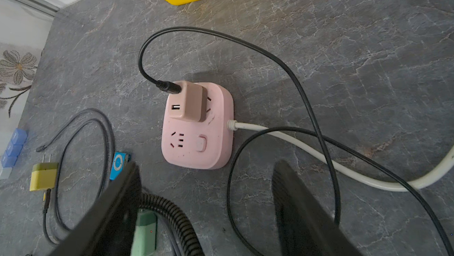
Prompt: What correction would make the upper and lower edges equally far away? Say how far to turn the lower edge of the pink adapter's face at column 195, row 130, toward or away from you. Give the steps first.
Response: Normal (right, down, forward): (-0.49, -0.10, -0.87)
Result: Turn it away from me by 7 degrees.

